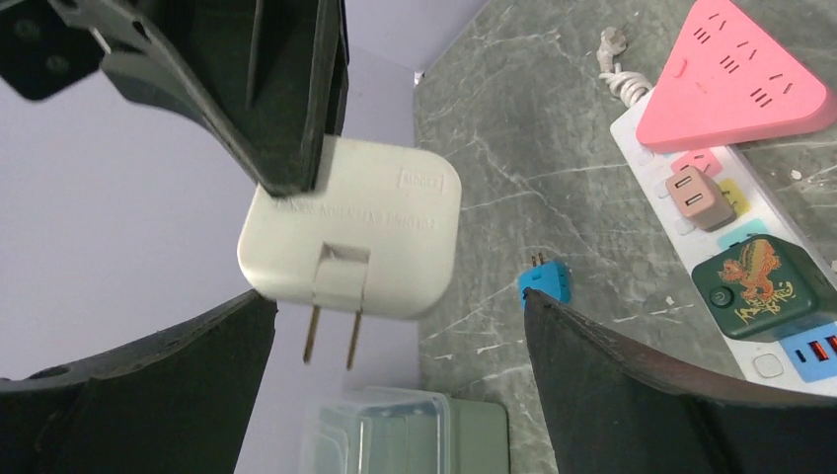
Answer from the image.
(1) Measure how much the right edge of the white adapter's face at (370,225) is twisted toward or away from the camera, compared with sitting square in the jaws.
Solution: Away by 4 degrees
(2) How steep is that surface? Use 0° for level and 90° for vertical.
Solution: 62 degrees
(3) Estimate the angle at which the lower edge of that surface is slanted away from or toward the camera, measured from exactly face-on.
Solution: Toward by 22 degrees
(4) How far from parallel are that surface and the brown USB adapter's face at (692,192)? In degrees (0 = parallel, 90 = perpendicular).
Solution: 57 degrees
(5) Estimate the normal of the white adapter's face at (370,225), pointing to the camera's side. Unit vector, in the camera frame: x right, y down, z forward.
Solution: (0.07, -0.35, -0.93)
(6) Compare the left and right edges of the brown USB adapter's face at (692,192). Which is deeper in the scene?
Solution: Left
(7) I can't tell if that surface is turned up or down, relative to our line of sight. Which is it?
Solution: Up
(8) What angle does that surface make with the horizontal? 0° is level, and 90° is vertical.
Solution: 5 degrees
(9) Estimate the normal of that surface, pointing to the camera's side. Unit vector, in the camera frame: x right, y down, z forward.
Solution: (-0.80, -0.25, -0.55)
